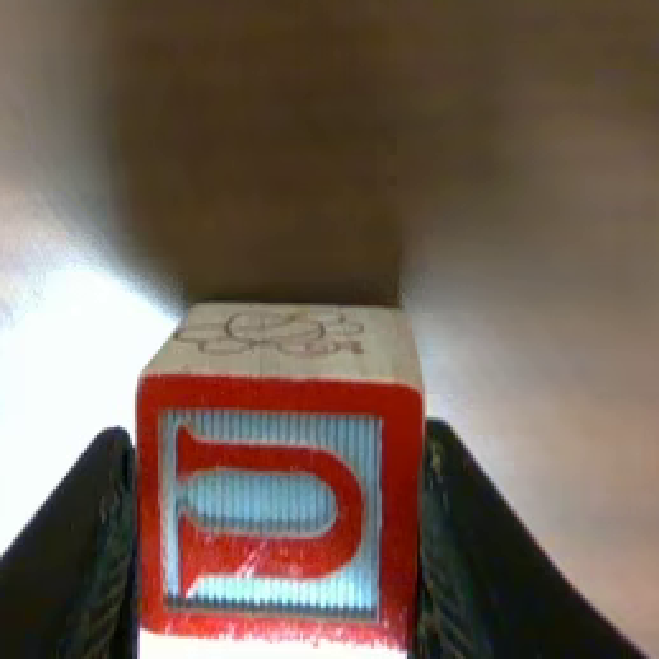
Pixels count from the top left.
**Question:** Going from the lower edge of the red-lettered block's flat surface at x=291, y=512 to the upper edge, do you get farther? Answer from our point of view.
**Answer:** No

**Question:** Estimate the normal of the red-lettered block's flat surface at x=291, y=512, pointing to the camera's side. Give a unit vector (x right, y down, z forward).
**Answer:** x=0.02, y=0.19, z=-0.98

